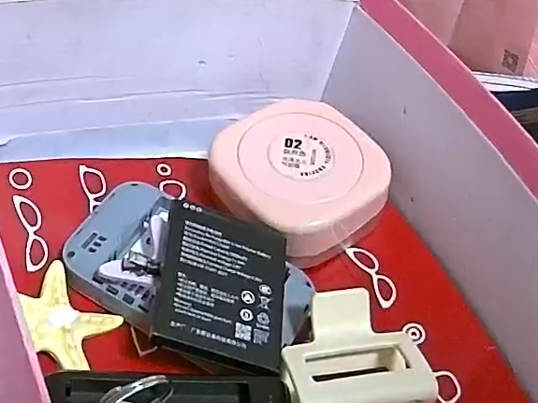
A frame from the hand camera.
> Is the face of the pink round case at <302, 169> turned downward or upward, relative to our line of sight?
Upward.
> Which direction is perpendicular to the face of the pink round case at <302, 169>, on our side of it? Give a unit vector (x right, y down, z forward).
x=0.07, y=-0.62, z=-0.78
